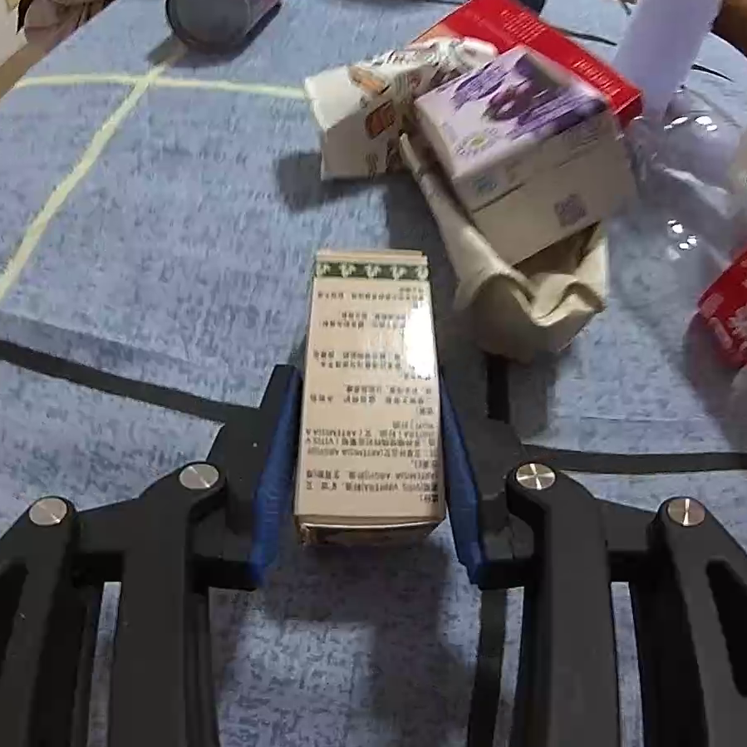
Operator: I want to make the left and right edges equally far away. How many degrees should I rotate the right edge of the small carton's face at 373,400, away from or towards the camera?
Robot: Turn it 6 degrees towards the camera
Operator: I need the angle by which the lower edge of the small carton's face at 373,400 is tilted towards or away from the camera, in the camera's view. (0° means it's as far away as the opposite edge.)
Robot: 26 degrees towards
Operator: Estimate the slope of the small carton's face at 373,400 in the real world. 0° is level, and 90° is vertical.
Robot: 1 degree
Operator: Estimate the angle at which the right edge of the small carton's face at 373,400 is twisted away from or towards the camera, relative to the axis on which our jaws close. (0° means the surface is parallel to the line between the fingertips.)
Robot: 4 degrees away
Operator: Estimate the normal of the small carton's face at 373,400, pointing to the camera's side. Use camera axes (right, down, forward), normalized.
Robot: (0.10, -0.48, -0.87)
